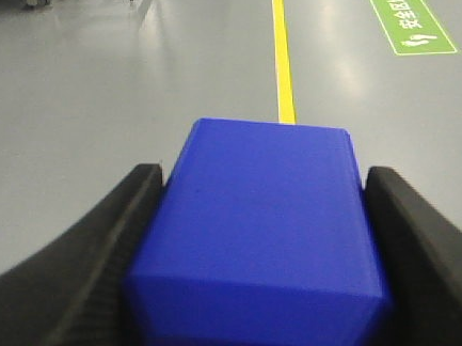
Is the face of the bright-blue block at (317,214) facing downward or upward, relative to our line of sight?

Upward.

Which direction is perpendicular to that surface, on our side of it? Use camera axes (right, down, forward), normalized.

x=-0.03, y=-0.84, z=-0.54

